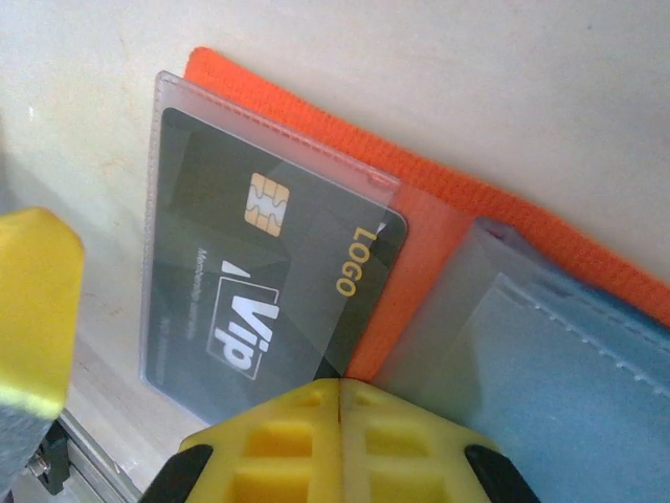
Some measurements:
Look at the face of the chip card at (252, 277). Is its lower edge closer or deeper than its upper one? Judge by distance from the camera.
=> Deeper
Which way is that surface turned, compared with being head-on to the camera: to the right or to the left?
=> Left
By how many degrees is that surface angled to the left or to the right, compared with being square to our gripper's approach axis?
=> 29 degrees left
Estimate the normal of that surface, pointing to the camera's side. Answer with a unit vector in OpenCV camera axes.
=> [-0.50, 0.38, -0.78]
